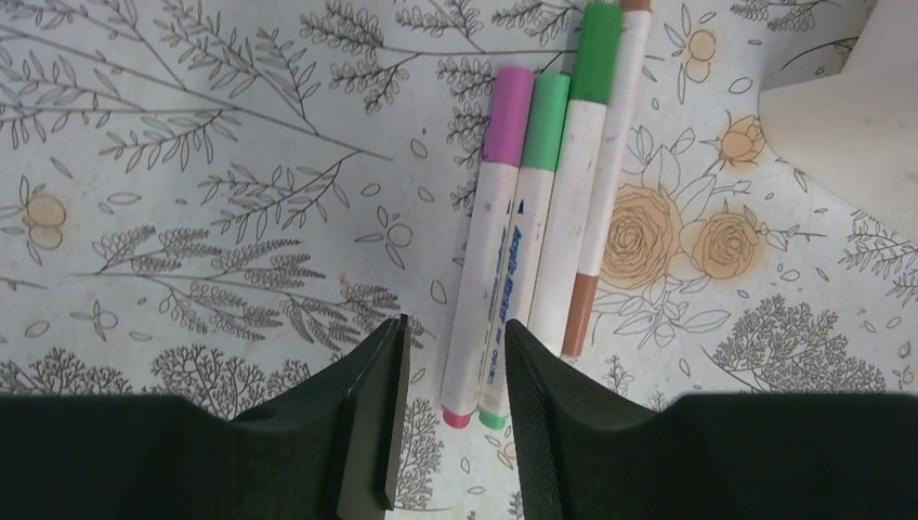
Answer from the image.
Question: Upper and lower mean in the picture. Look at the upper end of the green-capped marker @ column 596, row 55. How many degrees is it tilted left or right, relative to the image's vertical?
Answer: Right by 10 degrees

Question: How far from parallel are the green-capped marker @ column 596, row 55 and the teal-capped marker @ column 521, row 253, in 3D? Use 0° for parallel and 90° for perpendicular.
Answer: 3 degrees

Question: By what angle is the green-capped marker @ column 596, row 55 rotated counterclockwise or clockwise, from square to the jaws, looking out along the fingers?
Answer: Clockwise by 11 degrees

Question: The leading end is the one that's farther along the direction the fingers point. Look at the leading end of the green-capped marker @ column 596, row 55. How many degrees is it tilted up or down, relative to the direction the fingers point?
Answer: Up by 49 degrees

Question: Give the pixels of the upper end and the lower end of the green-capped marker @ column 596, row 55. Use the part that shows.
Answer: column 605, row 4 and column 588, row 102

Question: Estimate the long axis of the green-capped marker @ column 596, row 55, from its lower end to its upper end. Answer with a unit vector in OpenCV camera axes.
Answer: x=0.15, y=-0.98, z=-0.14

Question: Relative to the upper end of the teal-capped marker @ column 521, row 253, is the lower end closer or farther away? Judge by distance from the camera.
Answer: Farther away

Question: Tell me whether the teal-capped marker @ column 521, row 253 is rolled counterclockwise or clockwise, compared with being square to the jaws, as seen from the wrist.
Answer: Clockwise

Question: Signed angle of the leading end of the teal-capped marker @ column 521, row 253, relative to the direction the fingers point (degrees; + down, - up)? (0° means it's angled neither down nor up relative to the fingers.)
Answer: -51

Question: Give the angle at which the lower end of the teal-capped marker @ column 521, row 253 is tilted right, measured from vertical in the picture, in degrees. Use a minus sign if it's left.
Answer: -12

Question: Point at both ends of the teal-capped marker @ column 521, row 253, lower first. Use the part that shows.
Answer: column 483, row 426 and column 559, row 73

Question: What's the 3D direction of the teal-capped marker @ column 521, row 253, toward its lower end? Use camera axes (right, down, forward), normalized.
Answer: x=-0.19, y=0.97, z=0.17

